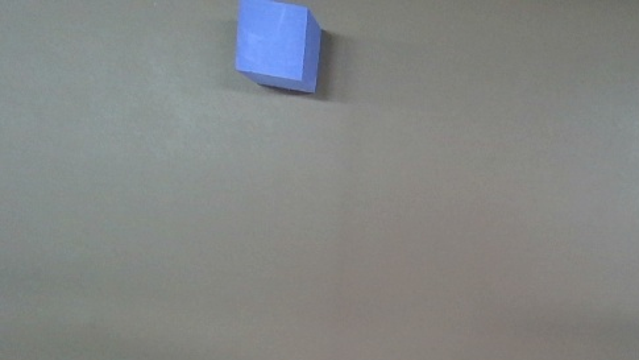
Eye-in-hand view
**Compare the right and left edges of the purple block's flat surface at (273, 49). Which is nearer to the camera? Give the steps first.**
Normal (right, down, forward): x=-0.18, y=-0.02, z=-0.98
Result: right

